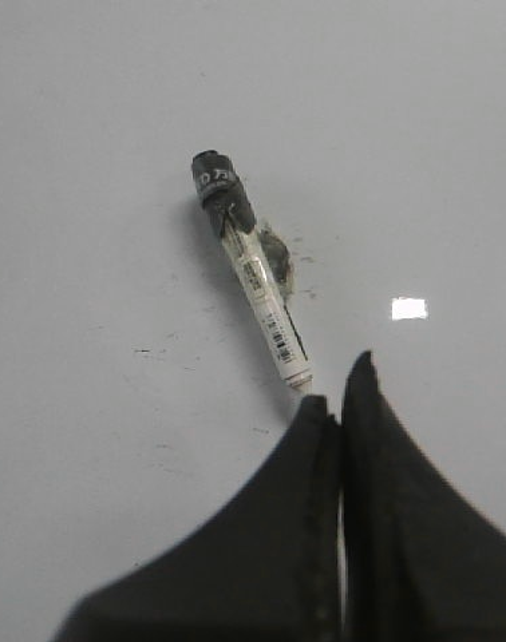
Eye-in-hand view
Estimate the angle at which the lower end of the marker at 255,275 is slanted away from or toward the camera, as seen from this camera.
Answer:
toward by 4°
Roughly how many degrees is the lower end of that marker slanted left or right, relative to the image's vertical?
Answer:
right by 22°
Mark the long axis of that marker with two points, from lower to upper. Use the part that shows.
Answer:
303,394 and 204,151
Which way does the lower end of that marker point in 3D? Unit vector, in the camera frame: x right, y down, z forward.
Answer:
(0.38, 0.93, 0.00)
